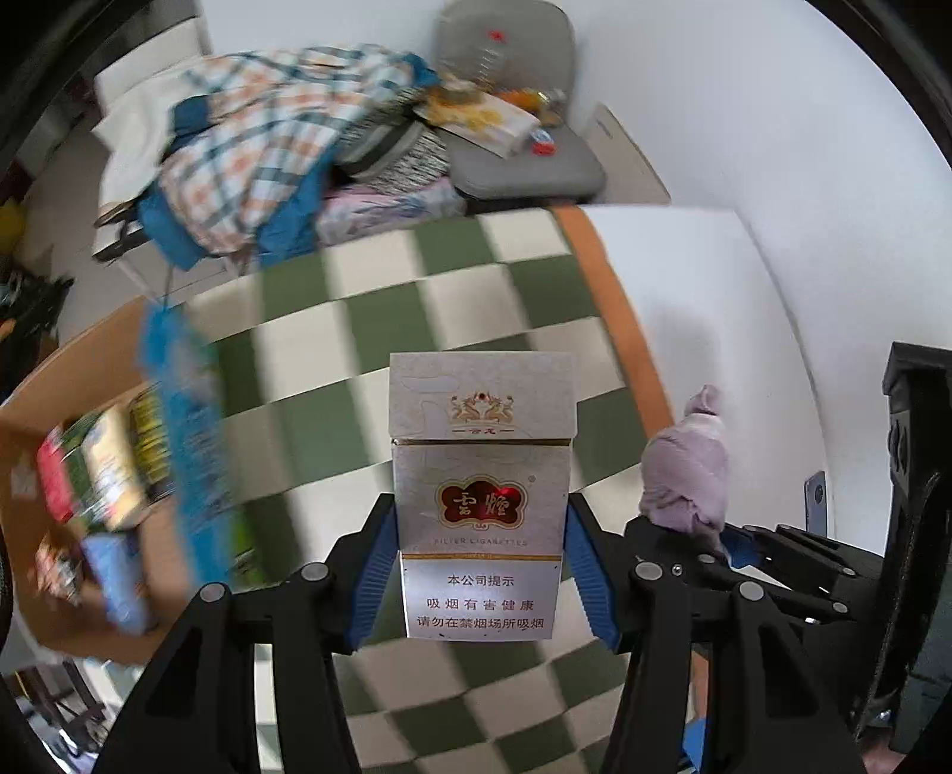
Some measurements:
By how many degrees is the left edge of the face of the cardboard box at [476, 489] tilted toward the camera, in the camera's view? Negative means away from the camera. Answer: -2
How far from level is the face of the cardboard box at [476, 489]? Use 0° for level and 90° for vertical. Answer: 19°.
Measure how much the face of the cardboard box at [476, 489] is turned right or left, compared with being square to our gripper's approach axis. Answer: Left by 2°.
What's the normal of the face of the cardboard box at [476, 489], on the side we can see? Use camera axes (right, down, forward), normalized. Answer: x=-0.04, y=0.04, z=-1.00
